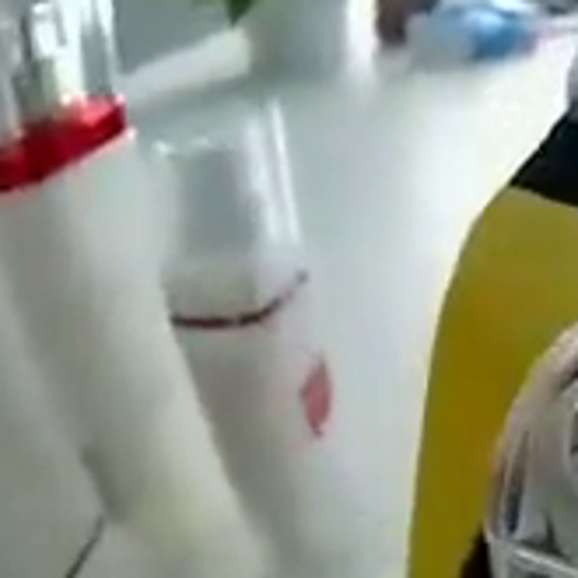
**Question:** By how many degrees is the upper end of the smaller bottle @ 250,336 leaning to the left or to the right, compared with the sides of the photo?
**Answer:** 12° left

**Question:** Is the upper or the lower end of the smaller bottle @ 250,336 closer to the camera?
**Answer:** Upper

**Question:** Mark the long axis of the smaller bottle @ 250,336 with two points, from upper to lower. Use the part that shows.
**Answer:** 215,121 and 305,549

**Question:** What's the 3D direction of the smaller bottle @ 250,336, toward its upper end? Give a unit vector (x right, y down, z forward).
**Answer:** (-0.18, -0.92, -0.34)

